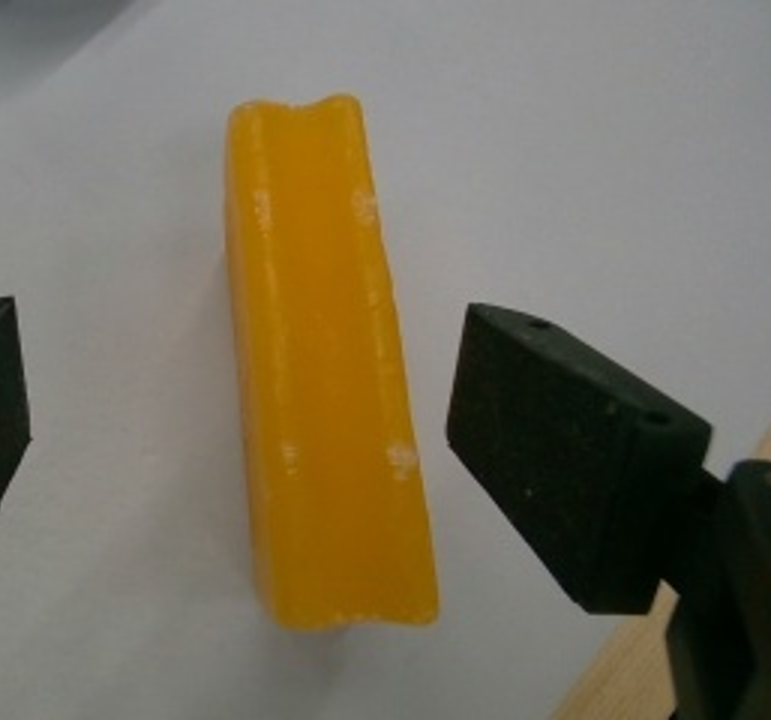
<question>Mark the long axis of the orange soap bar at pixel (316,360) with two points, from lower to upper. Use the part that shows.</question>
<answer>(338,627) and (293,97)</answer>
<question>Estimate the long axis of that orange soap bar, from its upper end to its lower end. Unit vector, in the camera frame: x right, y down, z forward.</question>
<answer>(0.11, 0.96, -0.26)</answer>
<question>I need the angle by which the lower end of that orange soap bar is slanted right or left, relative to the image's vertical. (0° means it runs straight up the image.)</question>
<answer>Right by 5 degrees.</answer>
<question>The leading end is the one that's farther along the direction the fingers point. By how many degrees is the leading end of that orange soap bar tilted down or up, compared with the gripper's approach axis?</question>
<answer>Up by 56 degrees.</answer>
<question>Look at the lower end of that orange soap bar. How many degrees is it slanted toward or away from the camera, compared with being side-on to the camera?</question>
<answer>Toward by 18 degrees.</answer>
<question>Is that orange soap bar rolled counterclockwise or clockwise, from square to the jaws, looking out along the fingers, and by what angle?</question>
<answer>Counterclockwise by 2 degrees.</answer>
